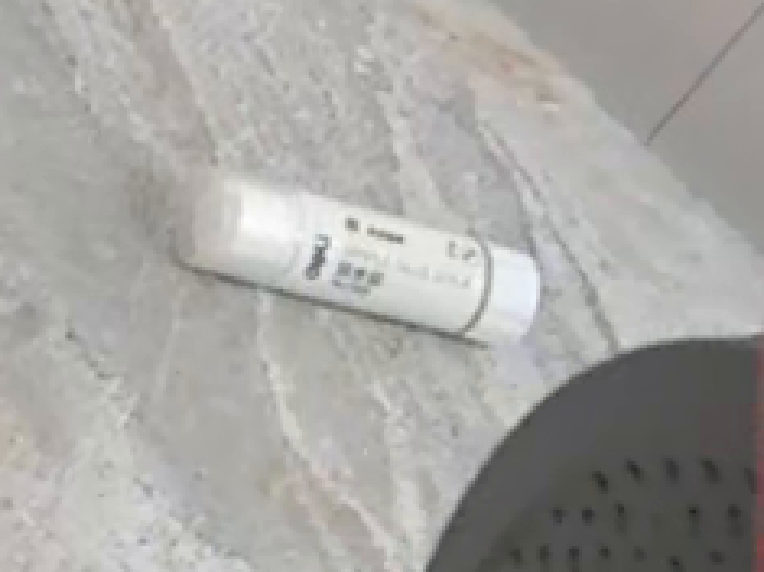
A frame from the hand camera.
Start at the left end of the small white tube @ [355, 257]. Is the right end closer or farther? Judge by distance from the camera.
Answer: Farther
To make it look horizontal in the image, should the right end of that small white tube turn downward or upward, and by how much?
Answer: Turn it 16 degrees up
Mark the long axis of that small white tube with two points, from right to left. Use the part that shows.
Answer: [537, 308] and [182, 208]
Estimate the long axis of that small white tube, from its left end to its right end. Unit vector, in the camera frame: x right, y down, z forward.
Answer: [0.85, 0.22, 0.47]
